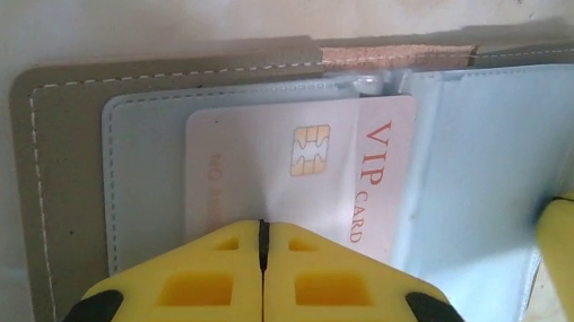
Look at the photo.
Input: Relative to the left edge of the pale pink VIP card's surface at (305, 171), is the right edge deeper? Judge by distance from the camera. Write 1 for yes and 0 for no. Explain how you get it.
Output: Normal (right, down, forward): (0.42, 0.42, -0.81)
Result: 1
